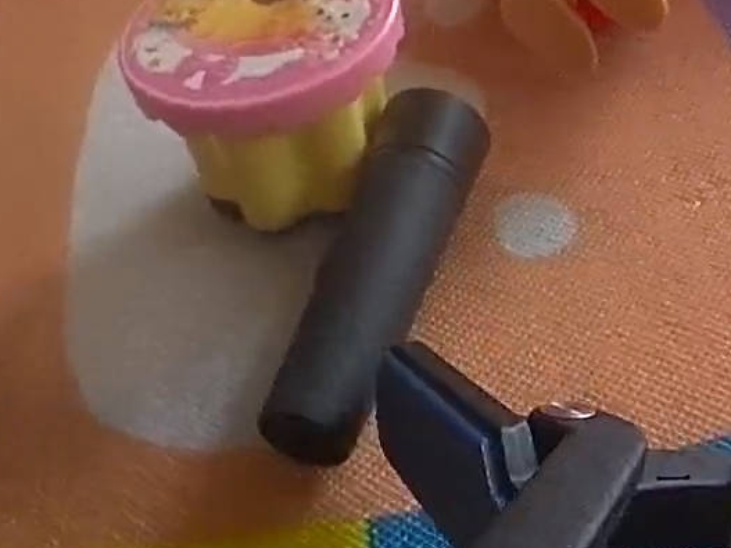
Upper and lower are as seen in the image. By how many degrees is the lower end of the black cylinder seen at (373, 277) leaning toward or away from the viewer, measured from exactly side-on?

Toward by 30 deg.

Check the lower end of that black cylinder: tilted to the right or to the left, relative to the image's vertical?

Left.

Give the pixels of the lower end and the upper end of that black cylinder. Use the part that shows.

(292, 458) and (446, 93)

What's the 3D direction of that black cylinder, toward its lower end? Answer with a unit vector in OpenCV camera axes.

(-0.34, 0.81, -0.48)

